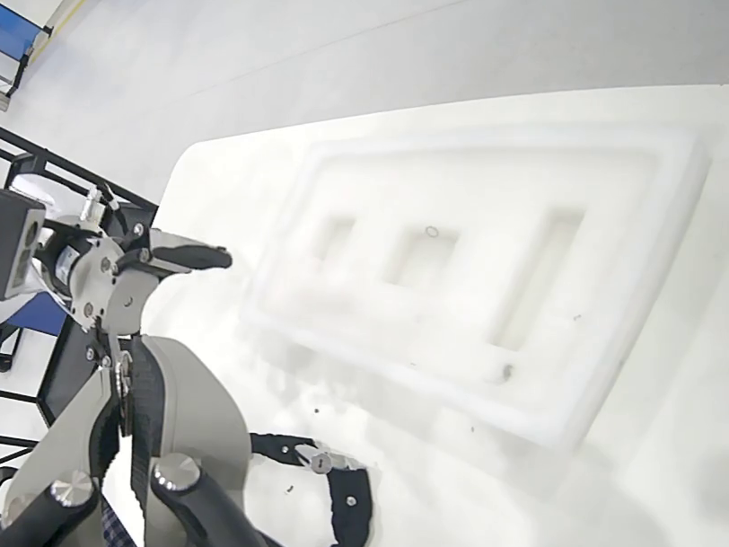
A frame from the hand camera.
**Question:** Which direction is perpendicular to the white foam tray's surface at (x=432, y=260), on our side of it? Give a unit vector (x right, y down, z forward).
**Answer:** x=-0.46, y=-0.37, z=-0.81

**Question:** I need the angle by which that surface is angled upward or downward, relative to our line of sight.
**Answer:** Up by 25°

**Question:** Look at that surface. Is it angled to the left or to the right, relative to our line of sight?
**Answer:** Left

